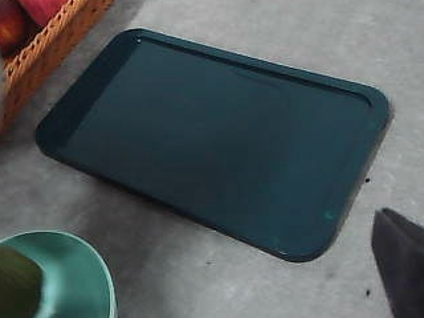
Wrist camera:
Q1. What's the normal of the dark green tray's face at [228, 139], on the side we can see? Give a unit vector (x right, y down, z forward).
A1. x=-0.14, y=-0.59, z=-0.79

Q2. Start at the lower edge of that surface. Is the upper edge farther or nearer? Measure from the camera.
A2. farther

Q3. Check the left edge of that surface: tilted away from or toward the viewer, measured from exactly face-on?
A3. away

